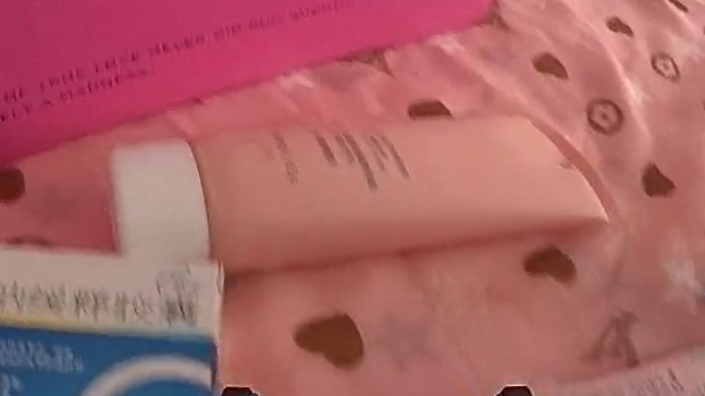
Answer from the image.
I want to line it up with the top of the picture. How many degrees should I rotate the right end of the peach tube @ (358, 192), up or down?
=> Turn it 5 degrees down.
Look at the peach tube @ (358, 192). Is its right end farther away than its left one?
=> Yes.
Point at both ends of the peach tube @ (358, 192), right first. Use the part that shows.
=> (603, 173) and (113, 215)
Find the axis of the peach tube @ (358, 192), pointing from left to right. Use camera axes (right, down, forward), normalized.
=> x=0.88, y=-0.08, z=0.47
